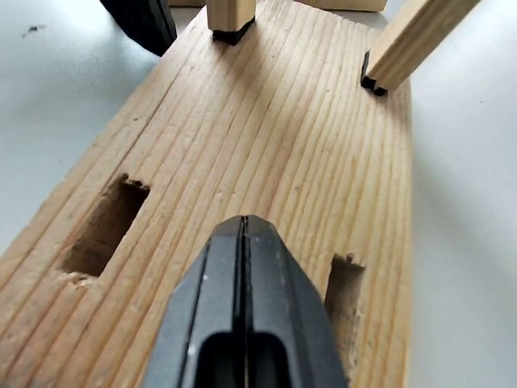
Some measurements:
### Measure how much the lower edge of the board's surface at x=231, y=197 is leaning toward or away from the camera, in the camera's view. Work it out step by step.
Normal (right, down, forward): x=0.16, y=-0.45, z=-0.88
Result: Toward by 26 deg

